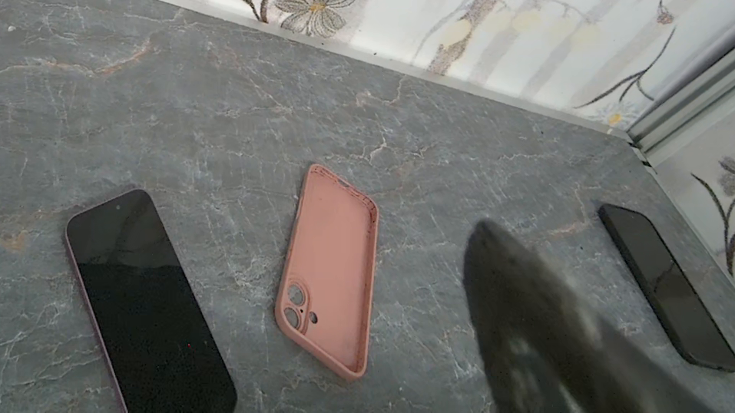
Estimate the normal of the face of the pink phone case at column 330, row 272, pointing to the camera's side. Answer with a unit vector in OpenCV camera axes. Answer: [0.54, -0.49, -0.68]
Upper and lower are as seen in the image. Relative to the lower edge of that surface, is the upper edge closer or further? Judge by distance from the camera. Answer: further
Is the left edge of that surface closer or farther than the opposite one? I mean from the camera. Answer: closer
